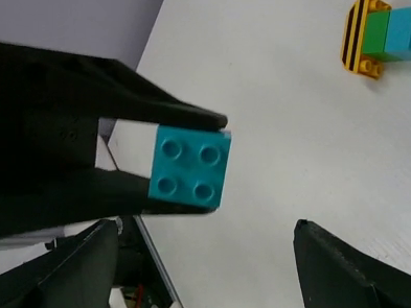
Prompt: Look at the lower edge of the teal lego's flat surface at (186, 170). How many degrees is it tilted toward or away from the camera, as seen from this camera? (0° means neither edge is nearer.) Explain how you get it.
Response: Normal (right, down, forward): [-0.07, 0.17, -0.98]
Result: Away from the camera by 12 degrees

